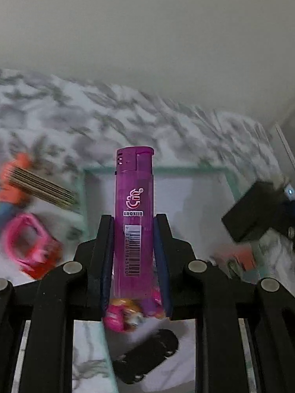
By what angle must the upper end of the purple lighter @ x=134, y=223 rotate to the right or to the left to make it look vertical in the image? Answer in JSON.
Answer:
{"turn": "left", "degrees": 2}
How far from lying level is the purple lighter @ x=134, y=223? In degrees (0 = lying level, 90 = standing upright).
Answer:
19 degrees
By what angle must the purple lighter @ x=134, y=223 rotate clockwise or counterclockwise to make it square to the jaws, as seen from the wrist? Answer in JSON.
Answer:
{"turn": "CCW", "degrees": 3}
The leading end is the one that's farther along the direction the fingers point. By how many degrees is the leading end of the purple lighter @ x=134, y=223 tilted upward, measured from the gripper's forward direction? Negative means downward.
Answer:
57
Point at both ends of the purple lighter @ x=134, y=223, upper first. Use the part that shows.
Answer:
x=137, y=146 and x=131, y=299
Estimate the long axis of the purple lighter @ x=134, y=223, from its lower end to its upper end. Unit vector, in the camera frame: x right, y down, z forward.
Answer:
x=0.03, y=-0.99, z=0.16
